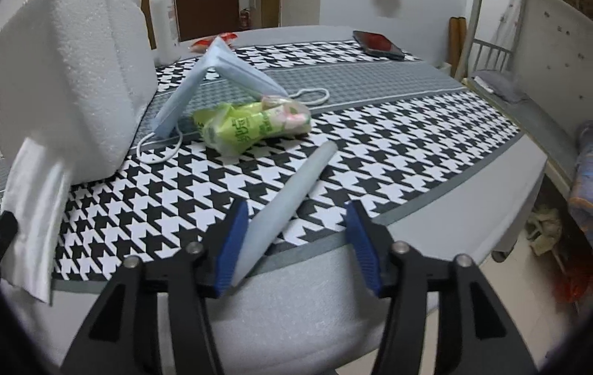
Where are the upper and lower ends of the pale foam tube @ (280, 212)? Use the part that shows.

(331, 140) and (227, 281)

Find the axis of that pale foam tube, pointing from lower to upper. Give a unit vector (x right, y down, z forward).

[0.49, -0.67, 0.55]

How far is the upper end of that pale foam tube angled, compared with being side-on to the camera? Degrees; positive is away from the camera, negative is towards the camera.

31

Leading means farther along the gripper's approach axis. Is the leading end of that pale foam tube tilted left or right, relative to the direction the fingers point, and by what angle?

32 degrees right

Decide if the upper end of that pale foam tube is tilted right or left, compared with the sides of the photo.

Right

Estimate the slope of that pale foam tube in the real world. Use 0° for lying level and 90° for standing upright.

0 degrees

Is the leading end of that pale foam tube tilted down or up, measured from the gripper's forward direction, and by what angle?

25 degrees up

